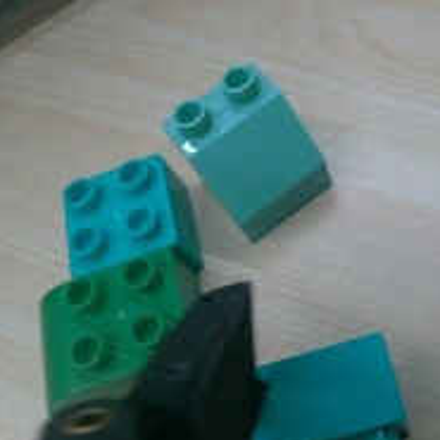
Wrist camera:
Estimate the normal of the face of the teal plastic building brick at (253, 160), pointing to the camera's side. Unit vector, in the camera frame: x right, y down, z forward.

[0.10, 0.17, -0.98]

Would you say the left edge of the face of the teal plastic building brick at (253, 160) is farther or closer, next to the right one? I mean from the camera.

Closer.

